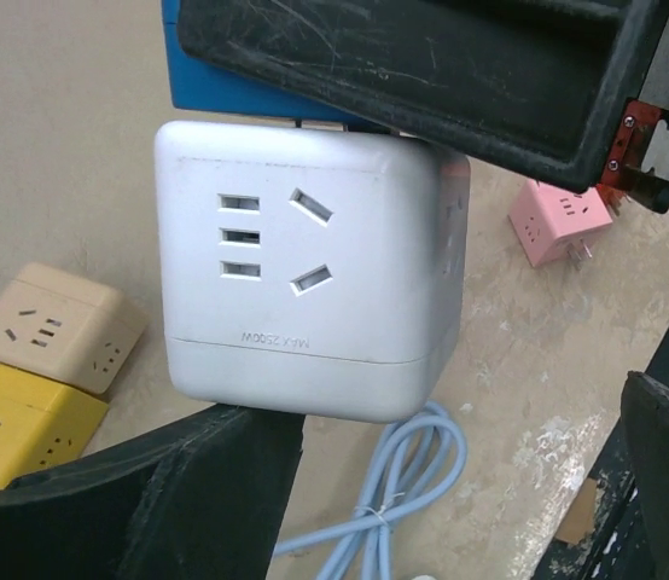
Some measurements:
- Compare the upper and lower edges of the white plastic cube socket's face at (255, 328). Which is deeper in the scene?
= Lower.
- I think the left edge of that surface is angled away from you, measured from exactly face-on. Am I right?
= Yes.
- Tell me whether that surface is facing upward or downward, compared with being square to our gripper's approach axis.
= Up.
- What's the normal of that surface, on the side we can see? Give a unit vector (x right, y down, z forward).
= x=-0.34, y=0.18, z=-0.92
